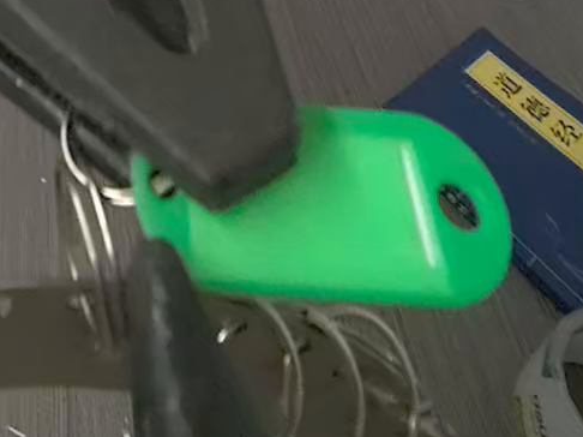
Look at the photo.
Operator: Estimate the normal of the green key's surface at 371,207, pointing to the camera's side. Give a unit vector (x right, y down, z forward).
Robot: x=0.33, y=-0.28, z=-0.90
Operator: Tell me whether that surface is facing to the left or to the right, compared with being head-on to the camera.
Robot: Right
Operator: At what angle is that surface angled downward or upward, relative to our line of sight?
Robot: Up by 19 deg
